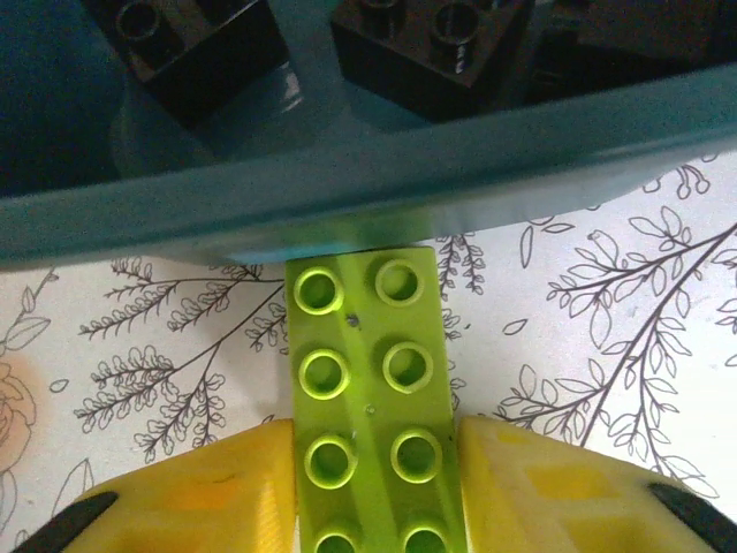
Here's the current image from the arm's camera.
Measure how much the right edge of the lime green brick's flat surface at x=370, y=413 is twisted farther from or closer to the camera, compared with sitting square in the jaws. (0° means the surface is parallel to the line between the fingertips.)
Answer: 1° closer to the camera
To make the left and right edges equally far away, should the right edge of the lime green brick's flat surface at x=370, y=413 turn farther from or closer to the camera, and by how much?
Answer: turn it 3° farther from the camera
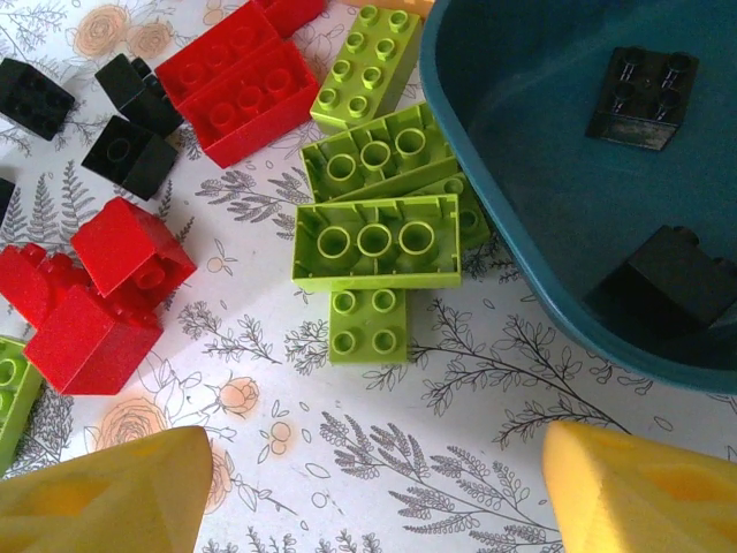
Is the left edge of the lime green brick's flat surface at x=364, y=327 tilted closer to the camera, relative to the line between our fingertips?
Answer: no
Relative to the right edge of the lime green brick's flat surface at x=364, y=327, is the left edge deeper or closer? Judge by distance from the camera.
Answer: deeper
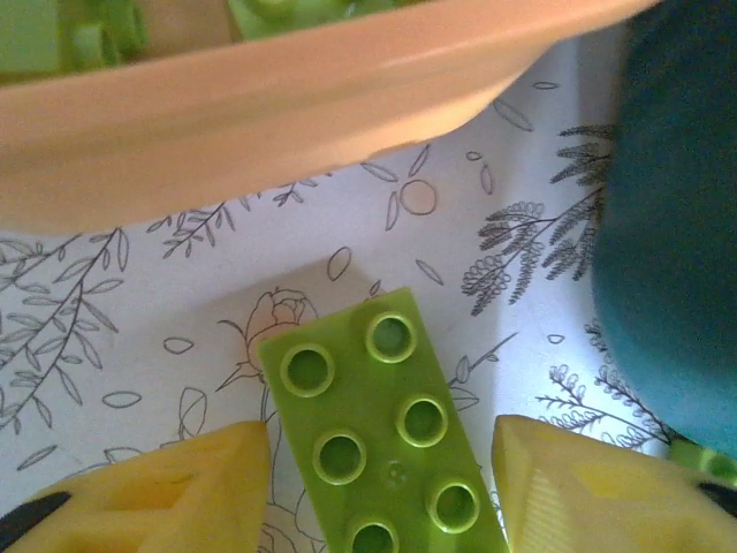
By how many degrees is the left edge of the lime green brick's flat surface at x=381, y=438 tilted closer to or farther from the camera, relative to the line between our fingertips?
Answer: 8° closer to the camera
